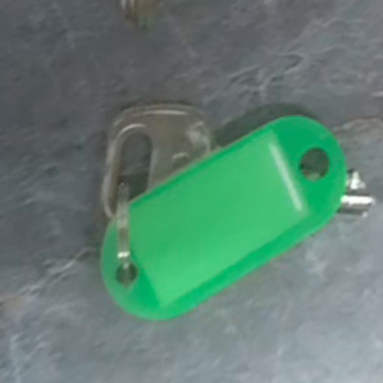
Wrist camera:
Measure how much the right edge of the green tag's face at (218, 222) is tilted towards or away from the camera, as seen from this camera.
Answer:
Away by 5 degrees.
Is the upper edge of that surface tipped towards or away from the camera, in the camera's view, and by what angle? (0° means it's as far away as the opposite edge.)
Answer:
Towards by 8 degrees.
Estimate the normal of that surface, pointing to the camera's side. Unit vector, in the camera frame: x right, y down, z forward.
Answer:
(0.06, 0.11, -0.99)
